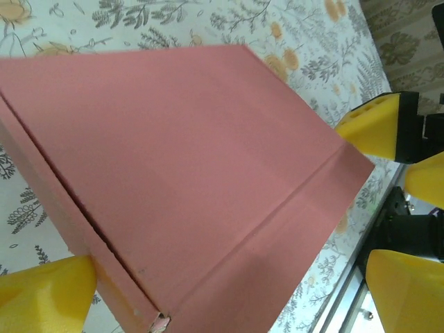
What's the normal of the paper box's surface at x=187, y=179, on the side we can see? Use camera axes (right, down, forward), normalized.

(0.42, -0.59, -0.69)

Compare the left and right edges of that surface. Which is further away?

The right edge

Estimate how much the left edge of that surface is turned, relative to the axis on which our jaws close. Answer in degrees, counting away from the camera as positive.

-26

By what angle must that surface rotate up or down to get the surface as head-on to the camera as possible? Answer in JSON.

{"turn": "down", "degrees": 36}

